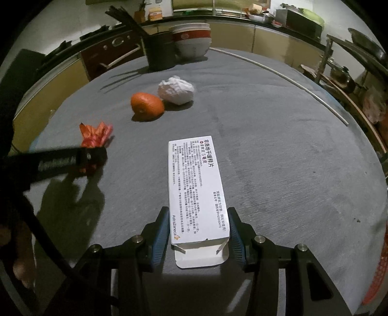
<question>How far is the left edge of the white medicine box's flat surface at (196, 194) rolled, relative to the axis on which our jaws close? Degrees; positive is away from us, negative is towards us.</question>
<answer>3</answer>
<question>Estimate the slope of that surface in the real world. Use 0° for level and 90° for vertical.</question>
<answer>2°</answer>
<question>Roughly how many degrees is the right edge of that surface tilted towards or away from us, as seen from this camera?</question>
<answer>towards by 3°</answer>
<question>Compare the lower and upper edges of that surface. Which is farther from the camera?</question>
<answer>upper</answer>
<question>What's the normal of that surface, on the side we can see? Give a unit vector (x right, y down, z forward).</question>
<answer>[-0.06, -0.61, -0.79]</answer>
